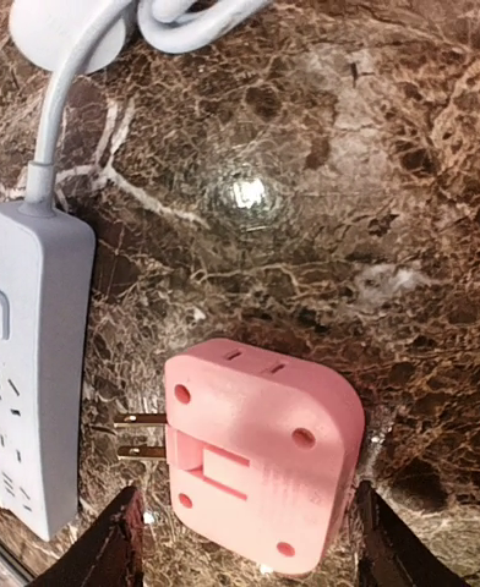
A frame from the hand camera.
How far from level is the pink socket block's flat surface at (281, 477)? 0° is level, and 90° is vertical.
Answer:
0 deg
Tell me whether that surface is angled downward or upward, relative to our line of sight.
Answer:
Down
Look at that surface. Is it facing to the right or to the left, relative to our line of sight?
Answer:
Left
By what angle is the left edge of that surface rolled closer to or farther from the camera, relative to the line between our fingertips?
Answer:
Farther by 32 deg
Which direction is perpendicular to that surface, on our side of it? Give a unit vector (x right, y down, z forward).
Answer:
(-0.54, 0.19, -0.82)
